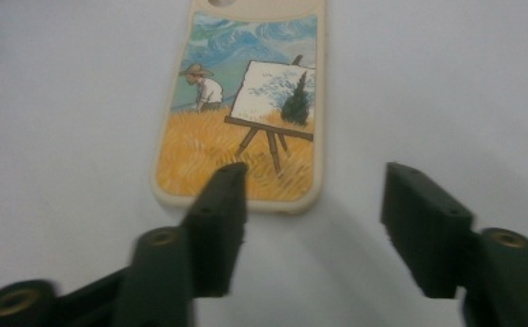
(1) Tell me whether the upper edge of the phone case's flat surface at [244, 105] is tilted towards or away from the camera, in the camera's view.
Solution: away
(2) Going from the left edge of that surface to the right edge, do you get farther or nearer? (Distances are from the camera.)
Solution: nearer
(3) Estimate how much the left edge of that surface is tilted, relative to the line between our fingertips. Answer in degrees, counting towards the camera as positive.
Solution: -2
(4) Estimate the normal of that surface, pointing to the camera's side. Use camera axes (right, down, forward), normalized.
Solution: x=-0.10, y=-0.39, z=-0.91
